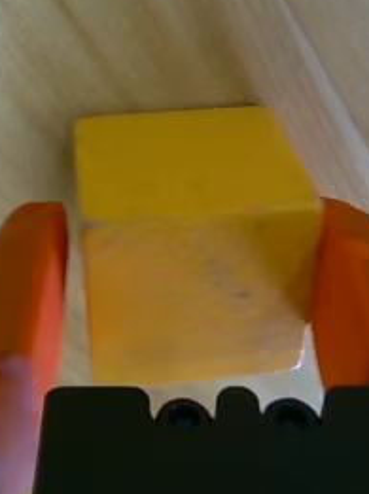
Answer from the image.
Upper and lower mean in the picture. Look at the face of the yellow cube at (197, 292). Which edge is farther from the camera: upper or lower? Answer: lower
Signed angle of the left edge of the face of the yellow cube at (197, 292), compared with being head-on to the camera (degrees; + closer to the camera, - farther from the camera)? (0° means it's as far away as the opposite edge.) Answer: 12
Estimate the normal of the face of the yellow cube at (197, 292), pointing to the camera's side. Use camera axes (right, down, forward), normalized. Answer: [0.13, 0.64, -0.76]
